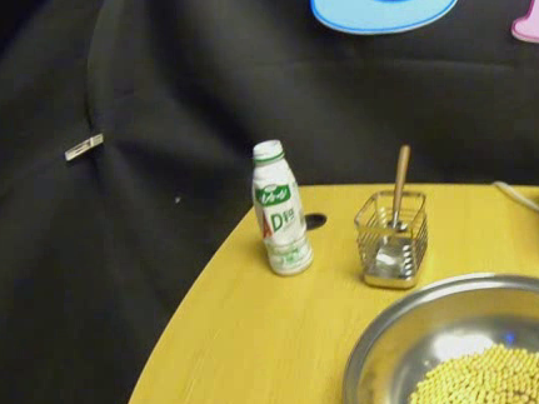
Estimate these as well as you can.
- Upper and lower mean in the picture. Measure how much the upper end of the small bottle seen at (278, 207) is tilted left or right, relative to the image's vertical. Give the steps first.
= Ends: upper (268, 140); lower (293, 274)
Result: left by 11 degrees
